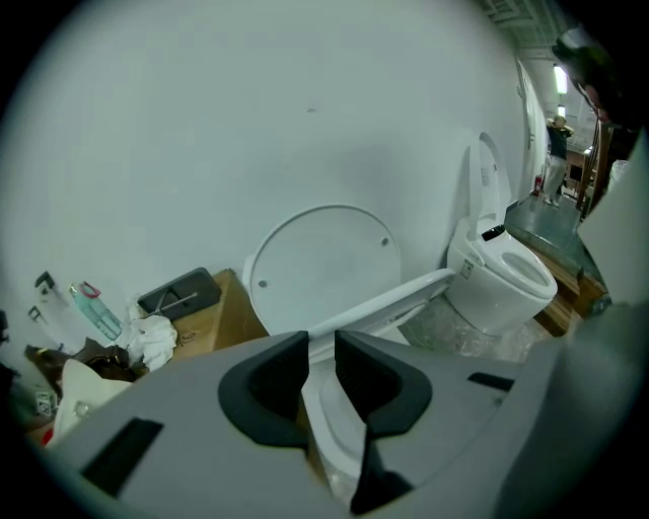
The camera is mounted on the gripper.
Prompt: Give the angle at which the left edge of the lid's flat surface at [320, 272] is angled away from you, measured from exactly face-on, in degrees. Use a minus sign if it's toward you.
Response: -17

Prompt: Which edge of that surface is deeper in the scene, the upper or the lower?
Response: Lower

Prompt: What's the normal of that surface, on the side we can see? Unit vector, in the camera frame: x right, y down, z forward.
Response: [0.28, 0.38, -0.88]

